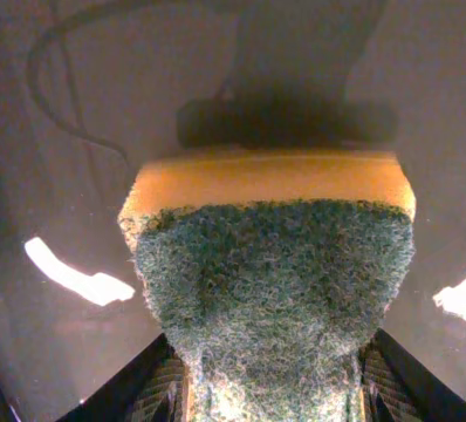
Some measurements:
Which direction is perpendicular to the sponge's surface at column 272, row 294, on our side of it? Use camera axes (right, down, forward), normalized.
x=-0.08, y=0.44, z=-0.90
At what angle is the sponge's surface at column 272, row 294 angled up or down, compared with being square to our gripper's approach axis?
0 degrees
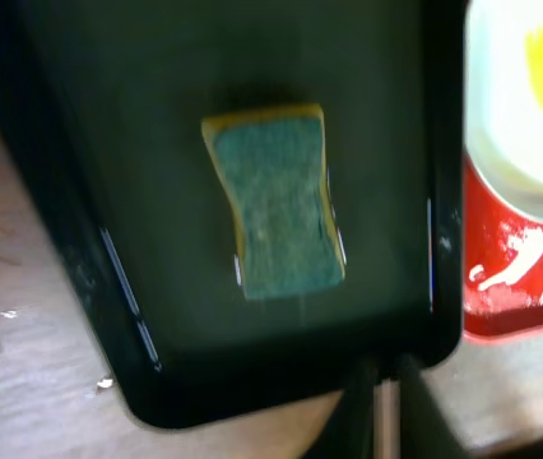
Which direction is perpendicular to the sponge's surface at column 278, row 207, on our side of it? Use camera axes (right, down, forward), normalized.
x=0.02, y=0.40, z=-0.92
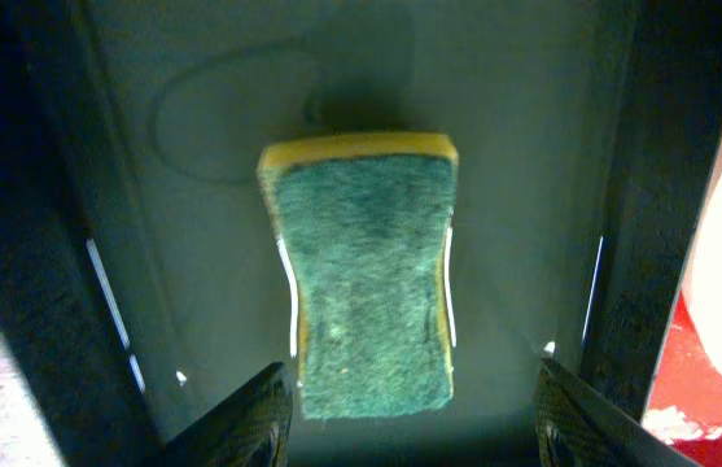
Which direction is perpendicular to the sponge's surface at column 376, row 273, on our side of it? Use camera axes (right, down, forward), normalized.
x=0.01, y=0.39, z=-0.92
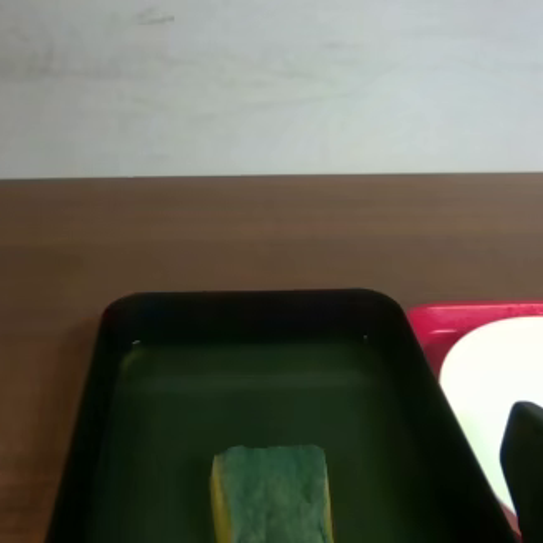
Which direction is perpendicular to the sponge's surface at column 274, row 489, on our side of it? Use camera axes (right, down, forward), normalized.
x=0.05, y=-0.82, z=-0.57
